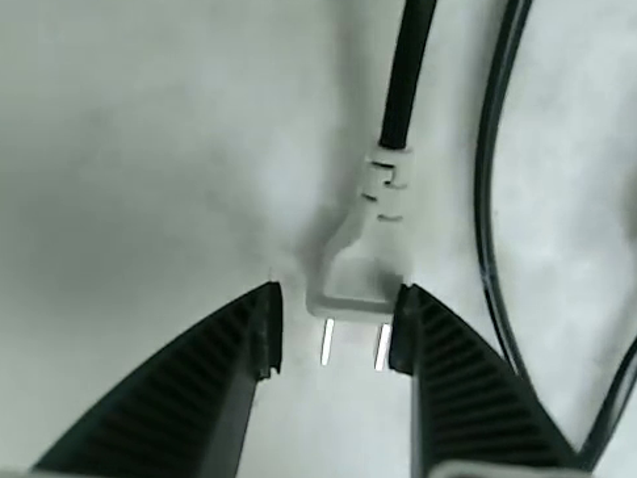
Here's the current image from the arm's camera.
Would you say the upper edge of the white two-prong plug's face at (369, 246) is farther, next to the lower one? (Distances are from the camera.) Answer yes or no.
no
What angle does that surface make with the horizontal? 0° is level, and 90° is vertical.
2°
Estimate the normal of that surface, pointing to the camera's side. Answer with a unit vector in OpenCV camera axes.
x=0.01, y=0.44, z=-0.90
